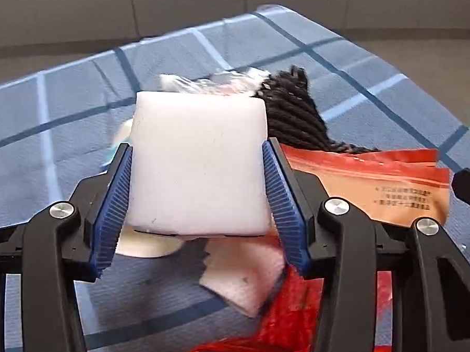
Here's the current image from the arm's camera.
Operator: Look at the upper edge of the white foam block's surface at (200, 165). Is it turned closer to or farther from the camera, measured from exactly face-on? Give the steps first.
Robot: Normal (right, down, forward): x=0.12, y=-0.25, z=-0.96
Result: farther from the camera
